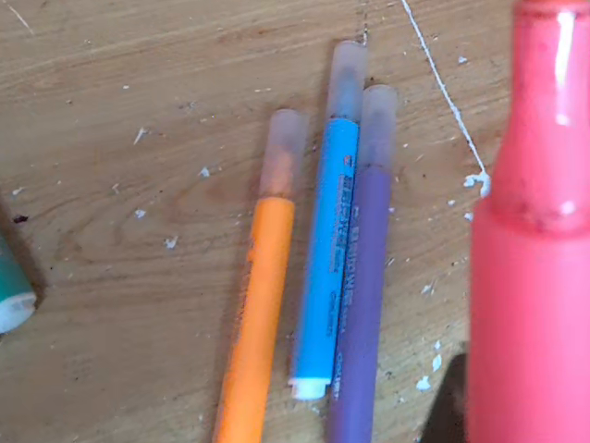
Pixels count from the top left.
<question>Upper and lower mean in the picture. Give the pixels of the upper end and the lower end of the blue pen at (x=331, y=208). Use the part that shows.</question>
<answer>(x=350, y=41) and (x=310, y=400)</answer>
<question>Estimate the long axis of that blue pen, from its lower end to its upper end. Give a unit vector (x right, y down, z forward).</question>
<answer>x=0.10, y=-0.97, z=0.24</answer>
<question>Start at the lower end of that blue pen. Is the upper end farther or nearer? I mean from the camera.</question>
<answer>farther</answer>
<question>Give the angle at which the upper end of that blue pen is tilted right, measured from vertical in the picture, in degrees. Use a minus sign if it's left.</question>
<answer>6</answer>
